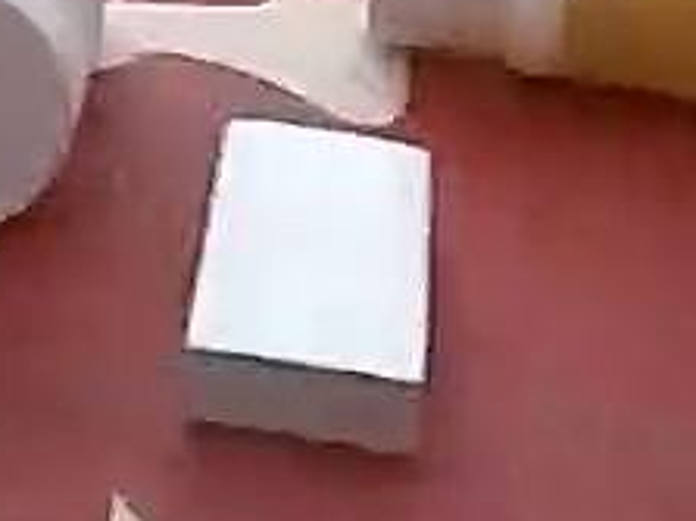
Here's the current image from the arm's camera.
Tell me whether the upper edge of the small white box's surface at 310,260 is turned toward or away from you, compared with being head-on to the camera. away
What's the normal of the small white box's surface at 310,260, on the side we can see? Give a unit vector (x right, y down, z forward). [0.12, -0.83, -0.55]
